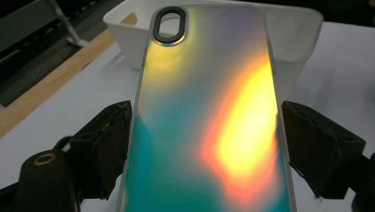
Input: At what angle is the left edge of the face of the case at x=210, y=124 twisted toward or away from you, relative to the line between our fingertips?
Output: away by 3°
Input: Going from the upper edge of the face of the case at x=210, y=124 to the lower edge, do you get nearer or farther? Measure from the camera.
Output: nearer
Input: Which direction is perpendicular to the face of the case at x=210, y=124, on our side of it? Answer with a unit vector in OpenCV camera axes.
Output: [-0.05, -0.40, -0.91]
